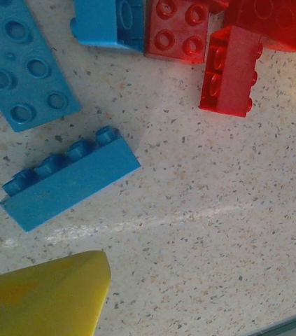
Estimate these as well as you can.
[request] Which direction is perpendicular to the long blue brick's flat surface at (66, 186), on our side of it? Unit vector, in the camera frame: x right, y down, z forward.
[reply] [0.12, 0.22, -0.97]
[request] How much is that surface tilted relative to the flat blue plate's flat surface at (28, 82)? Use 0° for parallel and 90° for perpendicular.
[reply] 4 degrees.
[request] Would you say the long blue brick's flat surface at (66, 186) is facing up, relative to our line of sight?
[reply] No.
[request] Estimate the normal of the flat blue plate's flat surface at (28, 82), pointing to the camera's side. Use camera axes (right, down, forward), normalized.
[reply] [0.18, 0.26, -0.95]
